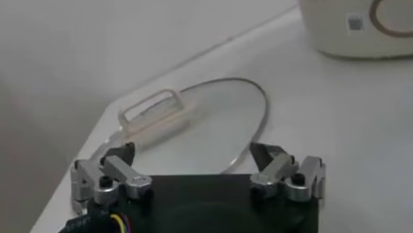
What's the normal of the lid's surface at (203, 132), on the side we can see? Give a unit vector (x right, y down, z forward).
[-0.43, -0.79, -0.43]
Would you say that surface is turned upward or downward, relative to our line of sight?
up
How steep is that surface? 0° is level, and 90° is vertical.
1°
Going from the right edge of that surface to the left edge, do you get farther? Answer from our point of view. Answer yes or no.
yes
